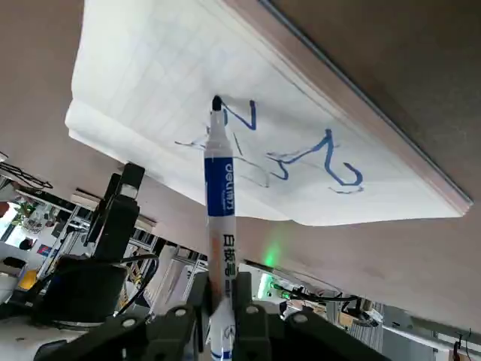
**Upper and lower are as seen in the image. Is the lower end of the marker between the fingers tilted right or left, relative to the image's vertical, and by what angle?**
2° right

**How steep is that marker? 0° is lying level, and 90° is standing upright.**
59°

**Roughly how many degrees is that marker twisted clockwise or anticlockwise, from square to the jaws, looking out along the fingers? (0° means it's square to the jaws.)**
1° anticlockwise

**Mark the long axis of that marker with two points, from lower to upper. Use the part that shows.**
[224, 360] and [216, 95]

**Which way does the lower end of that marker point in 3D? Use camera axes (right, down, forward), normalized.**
(0.03, 1.00, 0.05)

